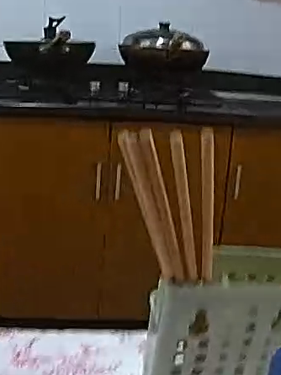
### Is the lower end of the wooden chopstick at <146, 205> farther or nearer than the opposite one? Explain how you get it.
Ends: lower <169, 280>; upper <122, 130>
Axis, upper to lower (right, down, forward): (0.26, 0.82, 0.52)
Result: farther

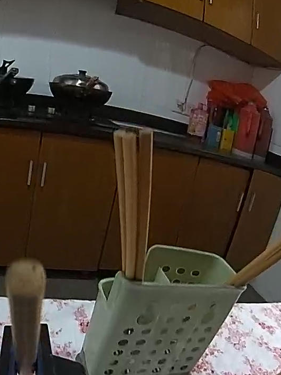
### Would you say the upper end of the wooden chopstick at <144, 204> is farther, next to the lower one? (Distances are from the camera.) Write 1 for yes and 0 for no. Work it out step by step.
Ends: upper <144, 129>; lower <139, 280>
Axis, lower to upper (right, down, forward): (0.02, -0.79, -0.62)
Result: 0

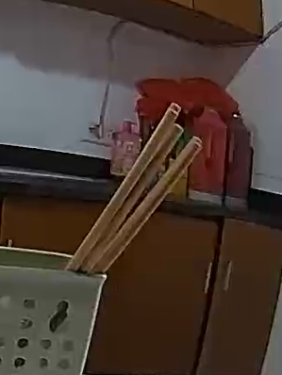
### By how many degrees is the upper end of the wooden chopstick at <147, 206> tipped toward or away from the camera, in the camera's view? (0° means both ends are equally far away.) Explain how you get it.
Ends: upper <199, 138>; lower <93, 274>
Axis, lower to upper (right, down, forward): (0.63, -0.77, -0.05)
Result: 4 degrees toward the camera

